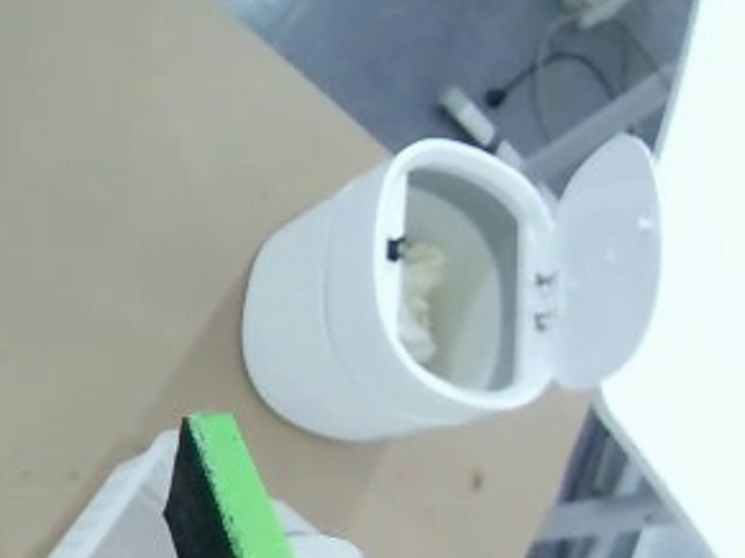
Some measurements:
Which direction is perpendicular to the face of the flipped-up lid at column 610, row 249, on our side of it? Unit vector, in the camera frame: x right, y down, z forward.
(-0.96, -0.10, -0.27)

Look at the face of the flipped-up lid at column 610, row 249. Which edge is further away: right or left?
The left edge.

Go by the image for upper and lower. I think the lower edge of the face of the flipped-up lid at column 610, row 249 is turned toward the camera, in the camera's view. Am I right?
Yep.

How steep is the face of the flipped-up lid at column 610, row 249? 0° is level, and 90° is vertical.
72°.

